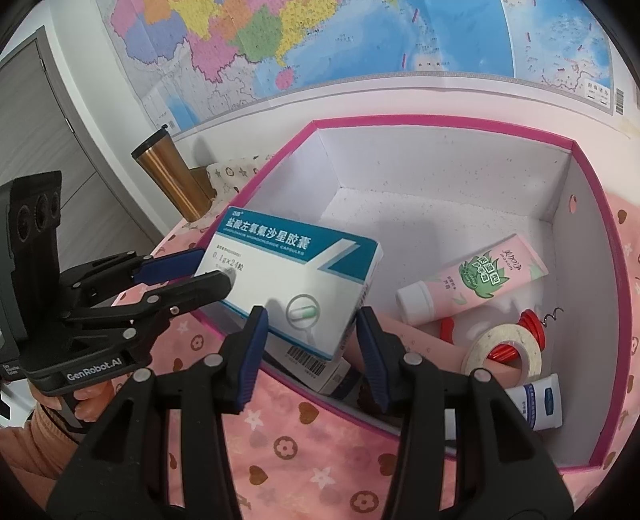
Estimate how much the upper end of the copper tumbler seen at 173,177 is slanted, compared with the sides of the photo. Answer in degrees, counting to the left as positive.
34
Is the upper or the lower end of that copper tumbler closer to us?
upper
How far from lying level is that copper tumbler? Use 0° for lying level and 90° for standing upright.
86 degrees
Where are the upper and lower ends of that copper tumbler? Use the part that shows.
147,137 and 201,216
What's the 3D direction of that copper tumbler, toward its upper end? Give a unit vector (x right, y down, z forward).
x=-0.26, y=-0.60, z=-0.76
